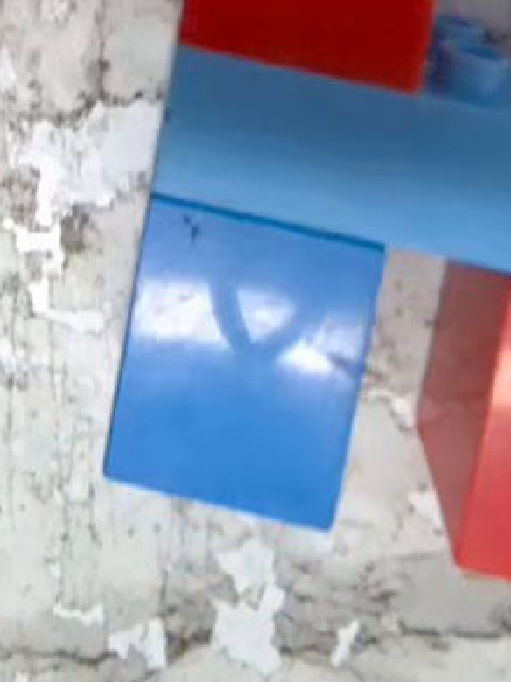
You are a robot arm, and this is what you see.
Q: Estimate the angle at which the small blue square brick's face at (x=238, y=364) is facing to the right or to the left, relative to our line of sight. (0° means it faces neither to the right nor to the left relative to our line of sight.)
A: 2° right
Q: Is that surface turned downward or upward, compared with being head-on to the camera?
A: Down
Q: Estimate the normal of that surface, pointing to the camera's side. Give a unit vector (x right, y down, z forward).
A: [0.04, 0.54, -0.84]
